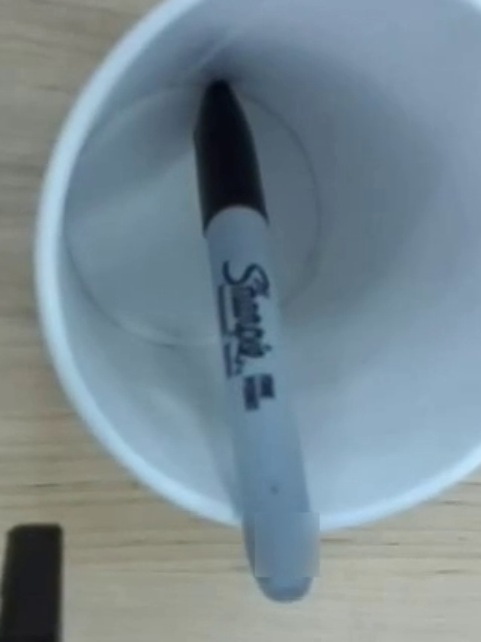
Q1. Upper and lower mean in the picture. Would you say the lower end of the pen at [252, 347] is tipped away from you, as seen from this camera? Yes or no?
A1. no

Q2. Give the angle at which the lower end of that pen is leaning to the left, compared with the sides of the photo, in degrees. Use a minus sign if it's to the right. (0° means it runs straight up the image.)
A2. -8

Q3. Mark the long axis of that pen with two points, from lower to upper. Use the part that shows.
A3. [287, 602] and [215, 81]

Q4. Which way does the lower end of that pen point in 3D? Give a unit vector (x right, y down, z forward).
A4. [0.10, 0.69, -0.72]

